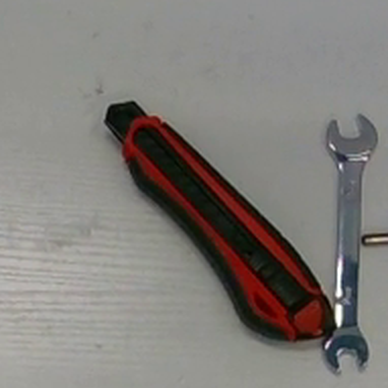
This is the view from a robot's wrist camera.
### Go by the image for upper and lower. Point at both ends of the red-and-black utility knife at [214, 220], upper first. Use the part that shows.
[114, 102] and [317, 341]

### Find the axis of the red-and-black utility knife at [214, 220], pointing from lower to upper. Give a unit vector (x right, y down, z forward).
(-0.62, -0.74, 0.25)

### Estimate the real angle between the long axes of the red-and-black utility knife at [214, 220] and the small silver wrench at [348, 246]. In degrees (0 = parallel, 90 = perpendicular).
41°

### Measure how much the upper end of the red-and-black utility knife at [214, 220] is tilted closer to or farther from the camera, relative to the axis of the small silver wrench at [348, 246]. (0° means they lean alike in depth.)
8° closer

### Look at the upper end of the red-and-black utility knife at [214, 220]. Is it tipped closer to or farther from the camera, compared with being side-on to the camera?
Farther

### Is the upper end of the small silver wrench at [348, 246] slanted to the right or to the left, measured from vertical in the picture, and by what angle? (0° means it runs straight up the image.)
2° right

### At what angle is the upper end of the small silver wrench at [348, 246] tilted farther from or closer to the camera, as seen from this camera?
19° farther

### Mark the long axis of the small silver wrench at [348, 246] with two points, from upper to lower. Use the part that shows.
[352, 115] and [344, 373]

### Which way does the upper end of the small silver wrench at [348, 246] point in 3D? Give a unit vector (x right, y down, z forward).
(0.04, -0.92, 0.38)

